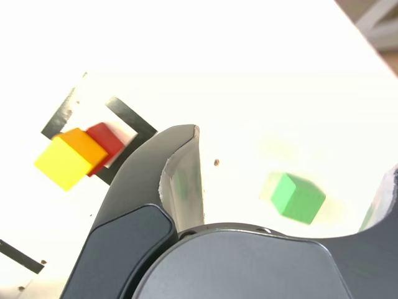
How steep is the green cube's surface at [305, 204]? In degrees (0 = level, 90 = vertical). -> 5 degrees
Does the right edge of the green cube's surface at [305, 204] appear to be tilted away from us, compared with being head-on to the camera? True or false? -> true
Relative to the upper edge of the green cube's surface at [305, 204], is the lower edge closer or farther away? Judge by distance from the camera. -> farther away
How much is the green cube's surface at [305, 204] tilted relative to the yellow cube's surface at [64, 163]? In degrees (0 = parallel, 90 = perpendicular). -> 5 degrees
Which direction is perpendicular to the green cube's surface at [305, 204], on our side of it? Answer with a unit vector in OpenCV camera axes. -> (0.09, 0.30, -0.95)
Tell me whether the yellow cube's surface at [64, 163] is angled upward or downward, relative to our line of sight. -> downward
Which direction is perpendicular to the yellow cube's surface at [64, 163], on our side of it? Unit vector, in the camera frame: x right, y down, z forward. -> (0.01, 0.28, -0.96)
